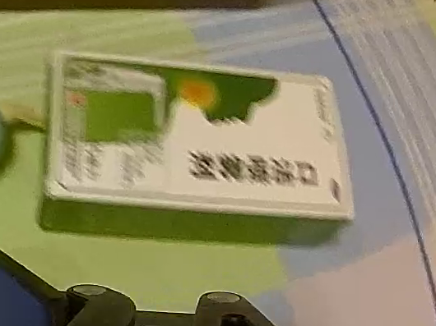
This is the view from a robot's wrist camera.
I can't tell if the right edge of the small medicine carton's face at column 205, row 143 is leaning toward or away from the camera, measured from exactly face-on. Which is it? Away
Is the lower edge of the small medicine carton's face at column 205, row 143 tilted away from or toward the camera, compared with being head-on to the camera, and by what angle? 27 deg toward
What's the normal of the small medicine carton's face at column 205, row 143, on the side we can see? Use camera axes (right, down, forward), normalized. x=0.35, y=-0.40, z=-0.85
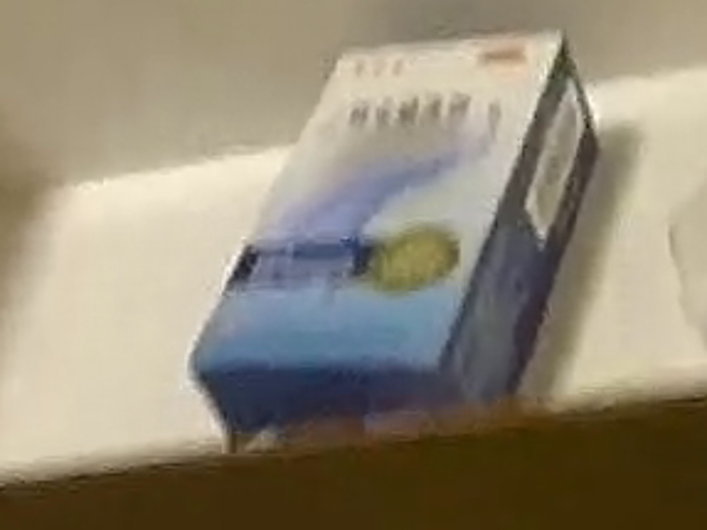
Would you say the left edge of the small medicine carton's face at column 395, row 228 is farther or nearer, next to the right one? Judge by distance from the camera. Farther
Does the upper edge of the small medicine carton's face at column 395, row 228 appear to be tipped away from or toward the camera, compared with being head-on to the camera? Away
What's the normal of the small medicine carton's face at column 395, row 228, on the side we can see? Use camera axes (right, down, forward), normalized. x=-0.31, y=-0.72, z=-0.62
